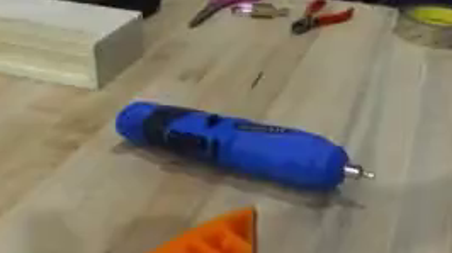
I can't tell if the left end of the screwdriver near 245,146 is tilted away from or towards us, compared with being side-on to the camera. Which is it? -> Away
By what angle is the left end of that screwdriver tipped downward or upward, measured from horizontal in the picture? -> 14 deg up
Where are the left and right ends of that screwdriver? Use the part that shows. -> 117,115 and 372,177
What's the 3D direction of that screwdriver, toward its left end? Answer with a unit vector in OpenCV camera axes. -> [-0.90, -0.21, 0.39]
